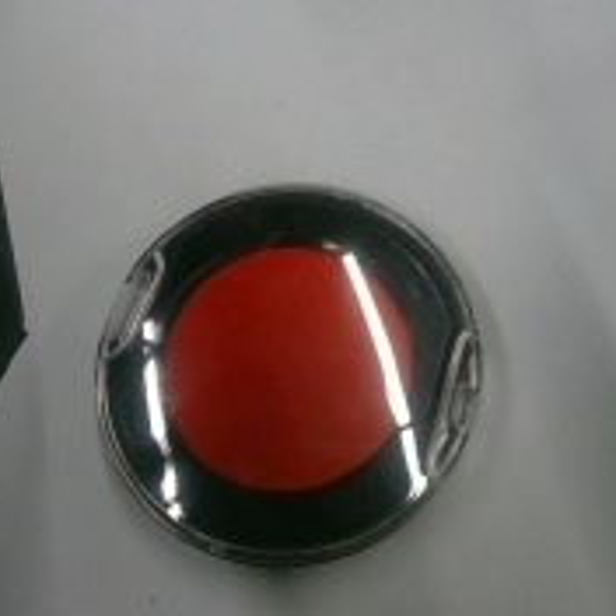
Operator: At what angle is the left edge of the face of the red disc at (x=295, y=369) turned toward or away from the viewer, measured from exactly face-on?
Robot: 6 degrees away.
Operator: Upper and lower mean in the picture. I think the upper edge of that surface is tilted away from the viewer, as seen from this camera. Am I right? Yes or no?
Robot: Yes.
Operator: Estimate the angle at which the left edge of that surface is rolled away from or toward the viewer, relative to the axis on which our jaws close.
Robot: 4 degrees away.
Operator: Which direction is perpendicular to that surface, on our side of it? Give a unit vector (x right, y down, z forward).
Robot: [-0.09, -0.32, -0.94]
